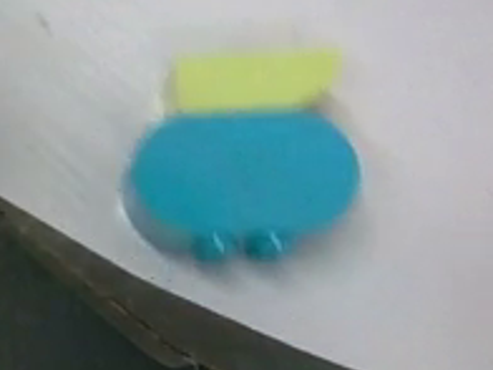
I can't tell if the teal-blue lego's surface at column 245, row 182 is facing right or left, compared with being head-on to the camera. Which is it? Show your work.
Normal (right, down, forward): x=0.17, y=-0.21, z=-0.96
Result: right
